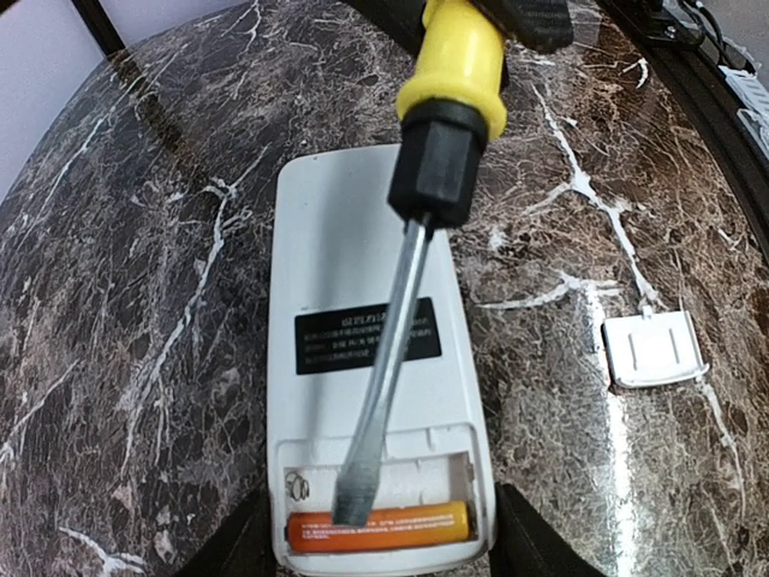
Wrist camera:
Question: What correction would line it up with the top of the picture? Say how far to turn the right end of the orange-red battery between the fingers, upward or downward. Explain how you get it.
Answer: Ends: right (468, 517); left (287, 539)
Result: Turn it down by 7 deg.

